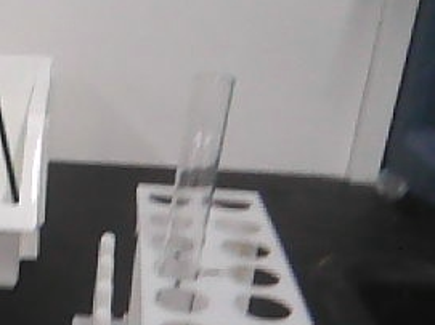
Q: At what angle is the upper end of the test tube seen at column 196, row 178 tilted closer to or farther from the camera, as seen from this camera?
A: Closer by 24°.
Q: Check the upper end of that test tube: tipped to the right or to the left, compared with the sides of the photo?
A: Right.
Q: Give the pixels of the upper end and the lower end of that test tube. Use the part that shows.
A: column 217, row 72 and column 175, row 280
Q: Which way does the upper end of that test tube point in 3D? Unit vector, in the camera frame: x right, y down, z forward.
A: x=0.18, y=-0.91, z=-0.38
